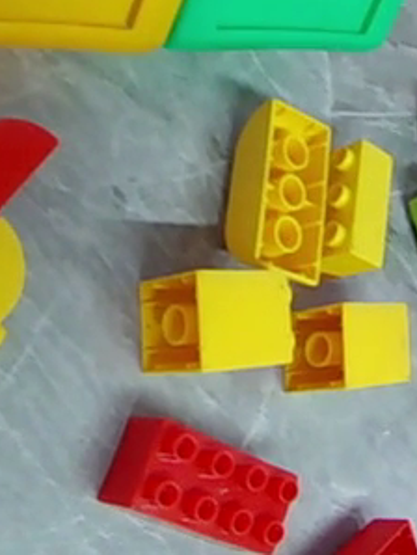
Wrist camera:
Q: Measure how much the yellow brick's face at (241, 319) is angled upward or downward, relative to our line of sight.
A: upward by 7 degrees
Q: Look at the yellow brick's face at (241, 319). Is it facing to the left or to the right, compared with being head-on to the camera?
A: to the right
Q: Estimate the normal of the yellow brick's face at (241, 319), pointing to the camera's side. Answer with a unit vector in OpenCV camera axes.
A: x=0.63, y=-0.13, z=-0.77
